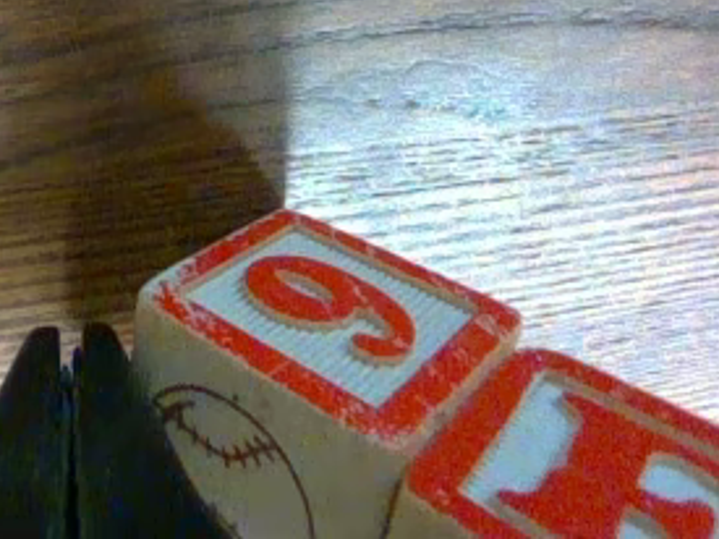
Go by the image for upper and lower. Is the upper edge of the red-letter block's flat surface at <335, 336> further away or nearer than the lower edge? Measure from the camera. further away
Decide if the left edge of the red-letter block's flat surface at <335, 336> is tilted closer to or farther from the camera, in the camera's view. closer to the camera
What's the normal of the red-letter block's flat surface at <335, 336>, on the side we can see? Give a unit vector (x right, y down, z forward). (0.21, -0.82, -0.53)
